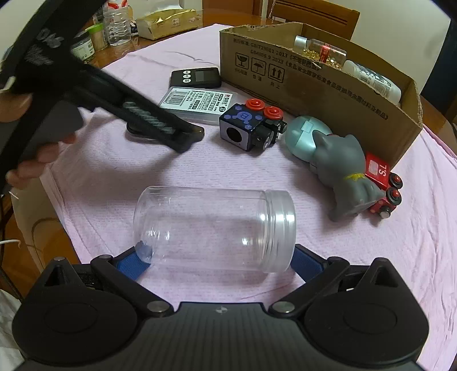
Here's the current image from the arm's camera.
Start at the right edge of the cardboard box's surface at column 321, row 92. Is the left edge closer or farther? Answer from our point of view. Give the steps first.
Normal (right, down, forward): [-0.66, 0.61, -0.44]
Result: farther
